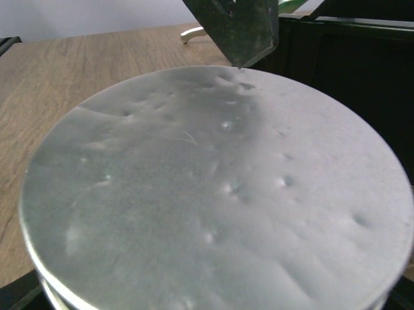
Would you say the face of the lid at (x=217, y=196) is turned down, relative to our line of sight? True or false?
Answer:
false
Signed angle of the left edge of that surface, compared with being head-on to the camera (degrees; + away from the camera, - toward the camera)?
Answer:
-3
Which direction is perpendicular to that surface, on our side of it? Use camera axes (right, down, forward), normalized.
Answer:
x=0.01, y=-0.74, z=-0.67
